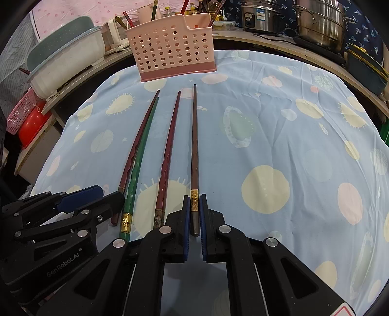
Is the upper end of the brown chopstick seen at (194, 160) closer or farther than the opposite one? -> farther
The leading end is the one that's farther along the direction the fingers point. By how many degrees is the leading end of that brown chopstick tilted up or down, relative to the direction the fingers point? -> 39 degrees up
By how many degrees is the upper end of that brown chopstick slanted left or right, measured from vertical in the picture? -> 0 degrees
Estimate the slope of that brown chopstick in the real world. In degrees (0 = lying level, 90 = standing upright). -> 1 degree
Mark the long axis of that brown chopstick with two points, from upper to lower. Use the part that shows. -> (194, 84) and (194, 236)
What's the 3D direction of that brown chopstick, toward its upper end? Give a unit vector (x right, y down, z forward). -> [0.00, -0.79, 0.61]
